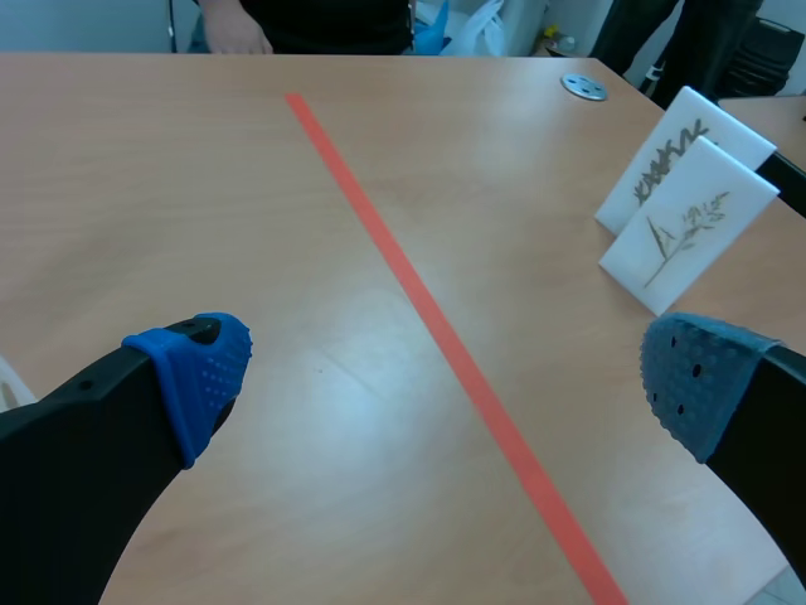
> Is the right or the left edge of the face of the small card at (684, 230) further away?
Left
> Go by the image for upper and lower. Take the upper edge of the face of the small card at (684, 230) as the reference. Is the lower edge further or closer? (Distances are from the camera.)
Further
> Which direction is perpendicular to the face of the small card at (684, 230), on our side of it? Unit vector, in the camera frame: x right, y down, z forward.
(-0.77, 0.32, -0.55)
